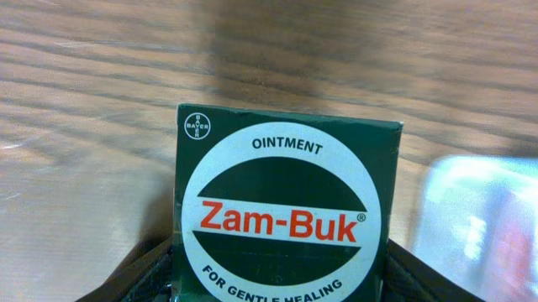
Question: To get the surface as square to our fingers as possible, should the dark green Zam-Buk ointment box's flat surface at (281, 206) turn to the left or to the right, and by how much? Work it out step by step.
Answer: Normal (right, down, forward): [-0.03, 0.03, -1.00]
Fingers: [0.01, -0.44, 0.90]
Result: Turn it 2° to the right.

